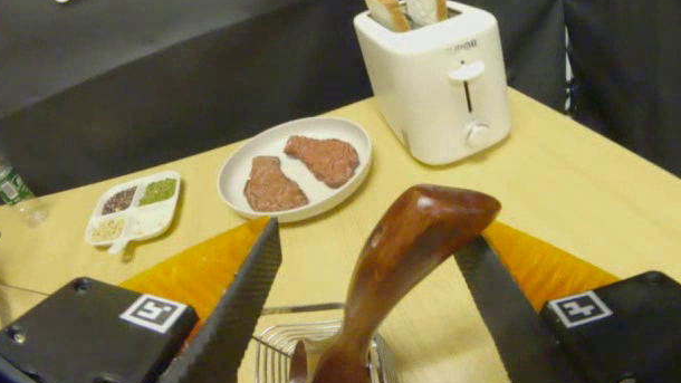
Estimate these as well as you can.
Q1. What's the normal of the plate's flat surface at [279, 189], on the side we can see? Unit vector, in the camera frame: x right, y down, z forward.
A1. [-0.31, -0.67, -0.68]

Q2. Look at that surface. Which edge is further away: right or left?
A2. Left

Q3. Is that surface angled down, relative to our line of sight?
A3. No

